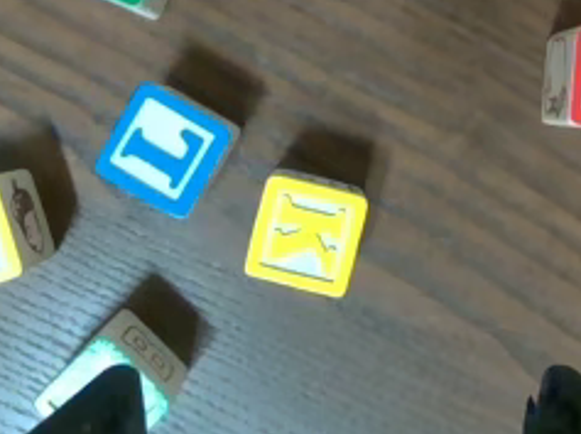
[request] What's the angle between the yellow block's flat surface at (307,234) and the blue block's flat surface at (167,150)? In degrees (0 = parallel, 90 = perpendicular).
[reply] 1°
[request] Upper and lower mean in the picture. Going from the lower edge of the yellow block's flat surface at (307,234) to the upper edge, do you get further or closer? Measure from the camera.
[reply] Closer
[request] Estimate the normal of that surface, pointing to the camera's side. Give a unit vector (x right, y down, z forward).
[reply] x=-0.04, y=0.14, z=-0.99
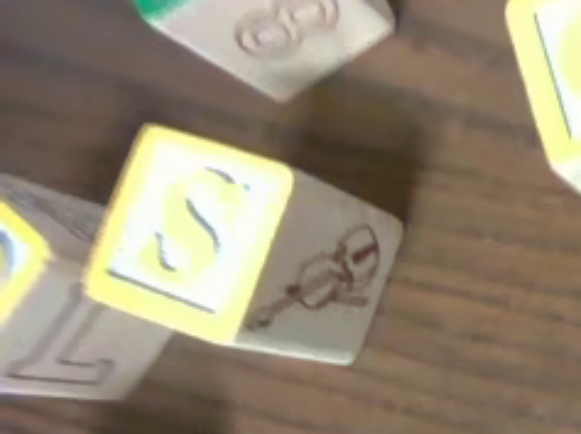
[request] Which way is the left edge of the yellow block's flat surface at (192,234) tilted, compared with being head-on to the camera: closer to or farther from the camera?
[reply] Farther
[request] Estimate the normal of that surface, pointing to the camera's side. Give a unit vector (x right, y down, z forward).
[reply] x=-0.62, y=-0.26, z=-0.73
